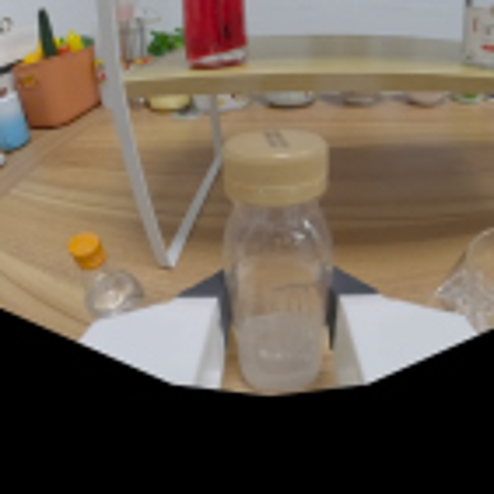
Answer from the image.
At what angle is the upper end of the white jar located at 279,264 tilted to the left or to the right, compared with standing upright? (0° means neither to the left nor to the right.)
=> 0 deg
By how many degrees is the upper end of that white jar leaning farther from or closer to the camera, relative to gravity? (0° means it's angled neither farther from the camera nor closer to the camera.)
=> farther by 18 deg
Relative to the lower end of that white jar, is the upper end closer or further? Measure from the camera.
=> closer
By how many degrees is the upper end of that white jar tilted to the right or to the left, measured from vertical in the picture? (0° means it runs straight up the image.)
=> left by 2 deg
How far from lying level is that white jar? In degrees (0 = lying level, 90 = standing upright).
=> 72 deg
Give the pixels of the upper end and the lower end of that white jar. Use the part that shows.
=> 273,132 and 283,391
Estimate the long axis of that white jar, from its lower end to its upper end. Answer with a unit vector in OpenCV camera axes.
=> x=-0.06, y=-0.89, z=-0.46
